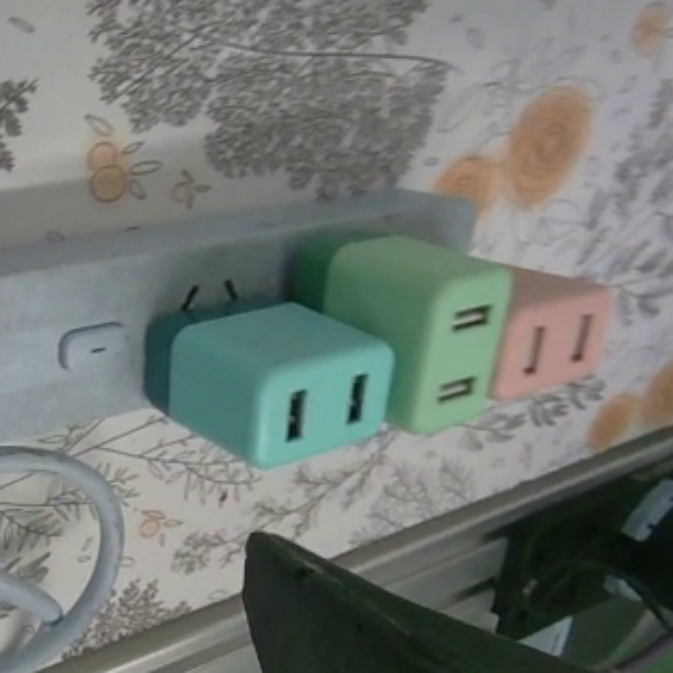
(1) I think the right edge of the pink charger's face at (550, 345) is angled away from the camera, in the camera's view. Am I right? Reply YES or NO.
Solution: YES
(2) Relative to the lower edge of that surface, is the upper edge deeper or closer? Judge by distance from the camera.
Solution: Closer.
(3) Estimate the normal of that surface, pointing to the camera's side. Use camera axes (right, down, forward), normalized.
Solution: (0.70, 0.27, -0.66)
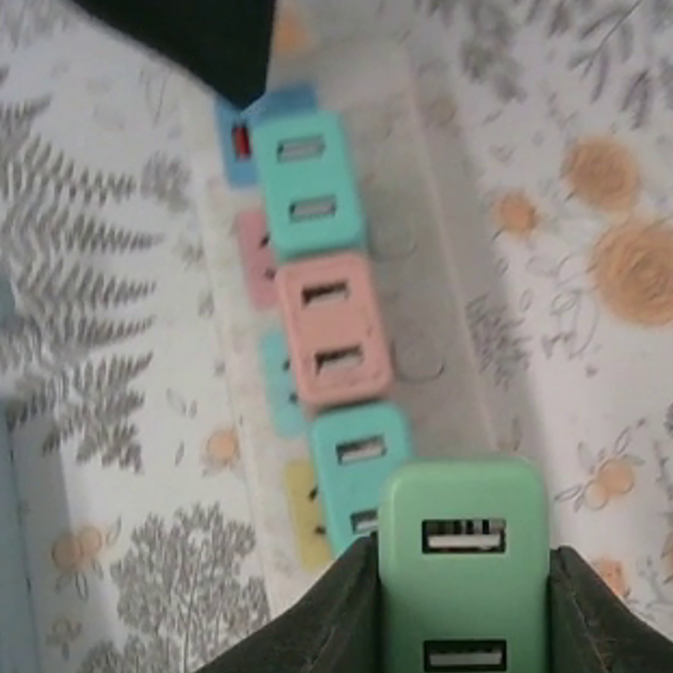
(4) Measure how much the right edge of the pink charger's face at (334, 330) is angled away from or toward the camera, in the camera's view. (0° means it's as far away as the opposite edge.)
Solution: 4 deg toward.
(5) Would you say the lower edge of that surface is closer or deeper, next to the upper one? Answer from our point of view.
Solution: Closer.
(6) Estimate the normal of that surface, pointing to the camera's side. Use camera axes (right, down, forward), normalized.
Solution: (-0.07, -0.31, -0.95)
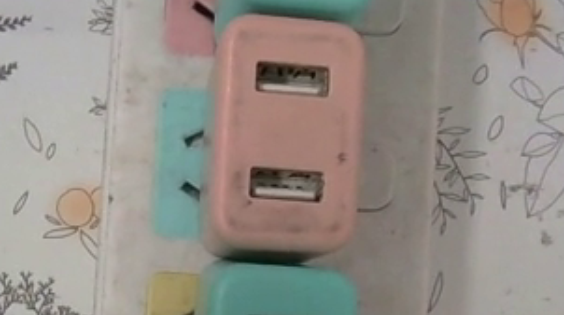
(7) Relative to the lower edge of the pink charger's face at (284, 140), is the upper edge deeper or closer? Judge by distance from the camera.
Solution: Deeper.
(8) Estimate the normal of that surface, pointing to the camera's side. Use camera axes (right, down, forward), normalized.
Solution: (0.14, -0.17, -0.97)
